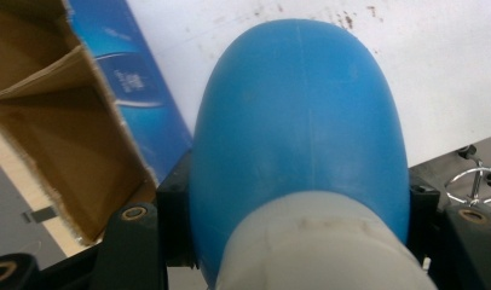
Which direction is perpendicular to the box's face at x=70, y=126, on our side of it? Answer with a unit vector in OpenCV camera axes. [0.91, -0.39, -0.11]
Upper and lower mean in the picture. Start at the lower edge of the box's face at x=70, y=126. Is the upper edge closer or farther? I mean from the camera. farther
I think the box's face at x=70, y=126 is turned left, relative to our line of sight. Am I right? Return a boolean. false
